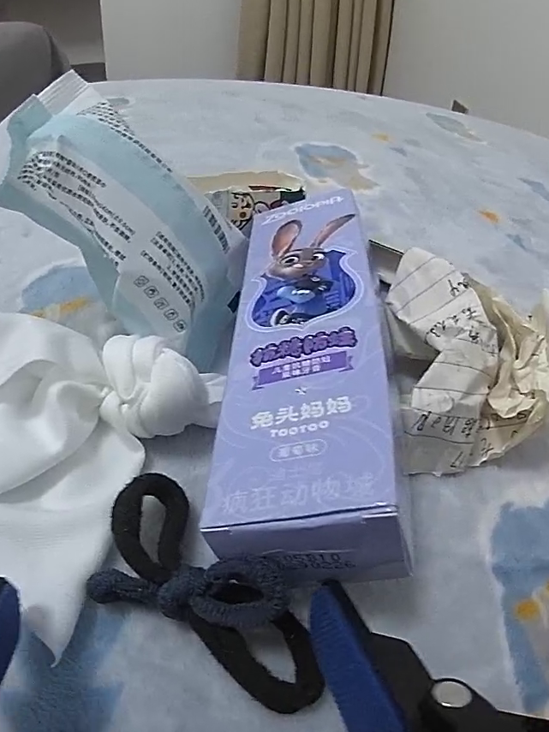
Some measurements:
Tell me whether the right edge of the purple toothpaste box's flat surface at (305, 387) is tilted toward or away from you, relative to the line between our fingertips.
toward

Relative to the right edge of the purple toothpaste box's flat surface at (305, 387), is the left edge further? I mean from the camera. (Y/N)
Y

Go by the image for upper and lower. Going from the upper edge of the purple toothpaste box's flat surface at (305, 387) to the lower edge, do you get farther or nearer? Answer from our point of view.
nearer

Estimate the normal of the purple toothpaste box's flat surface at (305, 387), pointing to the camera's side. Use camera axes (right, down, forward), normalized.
[-0.34, -0.71, -0.61]

